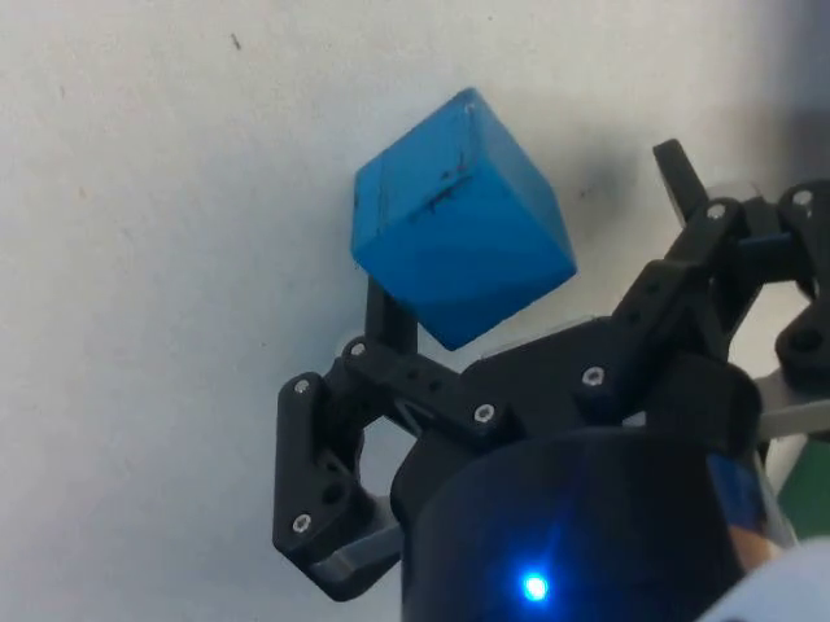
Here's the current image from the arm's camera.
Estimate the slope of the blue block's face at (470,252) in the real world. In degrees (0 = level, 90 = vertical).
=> 1 degree
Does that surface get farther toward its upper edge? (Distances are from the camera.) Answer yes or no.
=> No
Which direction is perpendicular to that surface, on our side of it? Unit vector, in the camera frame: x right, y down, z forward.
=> [0.00, 0.60, -0.80]
